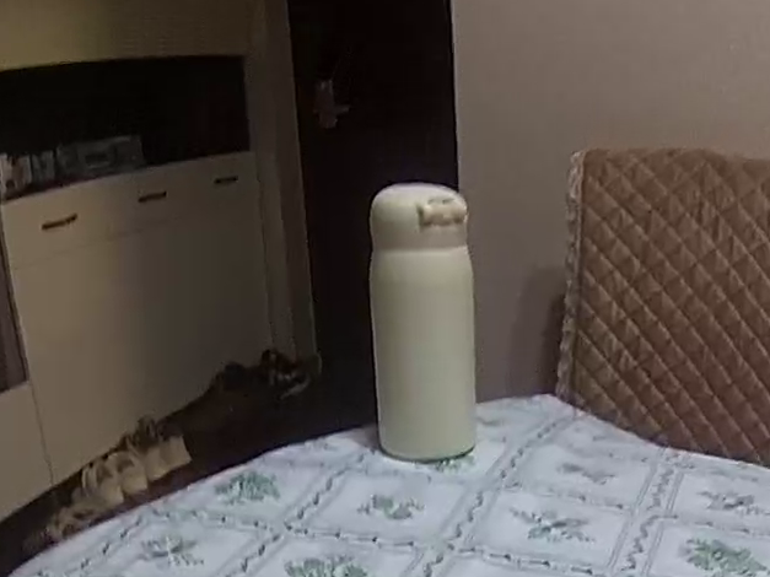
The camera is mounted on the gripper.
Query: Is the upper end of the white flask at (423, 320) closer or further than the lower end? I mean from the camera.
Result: Closer.
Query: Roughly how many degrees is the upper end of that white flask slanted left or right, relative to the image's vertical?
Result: Left by 1 degree.
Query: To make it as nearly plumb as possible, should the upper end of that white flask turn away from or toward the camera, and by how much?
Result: Turn it toward the camera by 1 degree.
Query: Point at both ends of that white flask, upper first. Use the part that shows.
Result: (420, 183) and (426, 459)
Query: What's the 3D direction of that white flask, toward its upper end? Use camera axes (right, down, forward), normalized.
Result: (-0.04, -0.98, -0.19)
